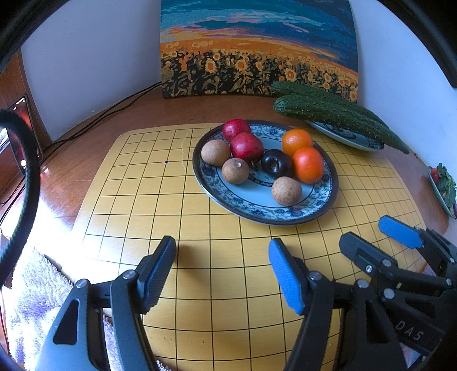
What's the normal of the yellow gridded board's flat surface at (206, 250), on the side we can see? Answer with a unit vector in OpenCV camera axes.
(0.04, -0.66, -0.75)
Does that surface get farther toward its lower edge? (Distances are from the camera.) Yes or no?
No.
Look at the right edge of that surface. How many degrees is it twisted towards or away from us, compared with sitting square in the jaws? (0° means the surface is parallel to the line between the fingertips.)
0°.
